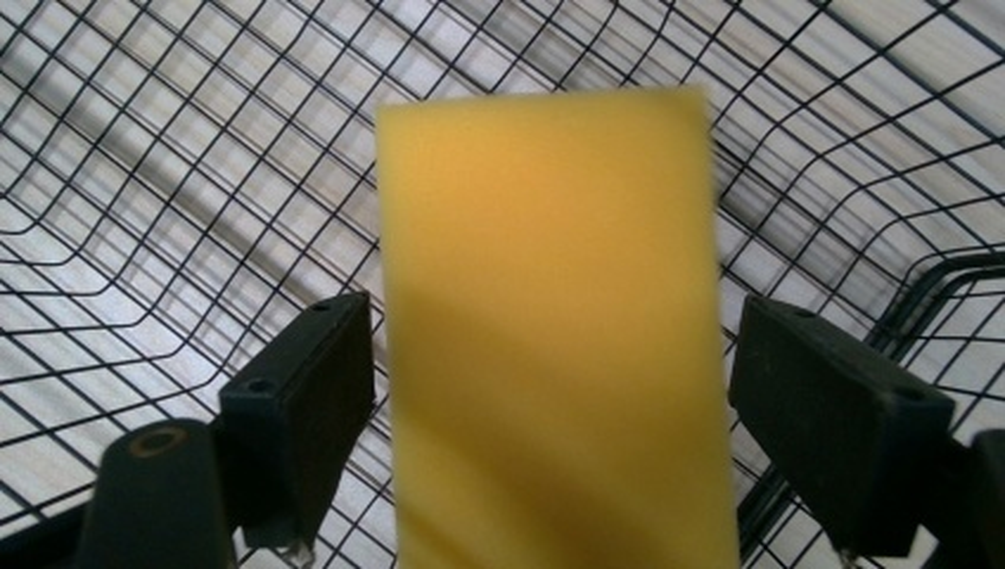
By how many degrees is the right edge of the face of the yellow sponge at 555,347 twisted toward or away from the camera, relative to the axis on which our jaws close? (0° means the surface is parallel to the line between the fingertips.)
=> Toward the camera by 3 degrees.
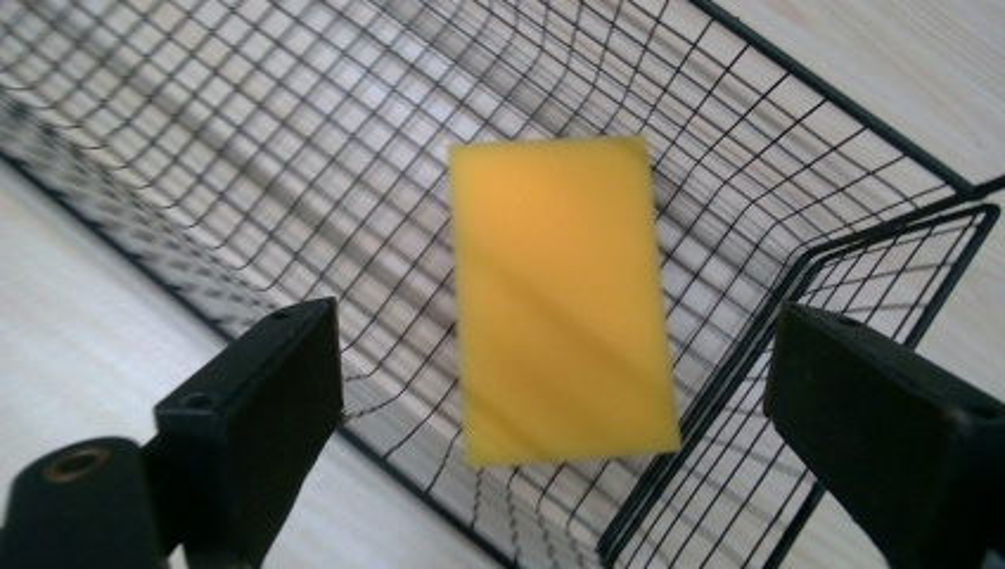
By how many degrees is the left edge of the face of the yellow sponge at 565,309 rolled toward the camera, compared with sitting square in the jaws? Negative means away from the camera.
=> 0
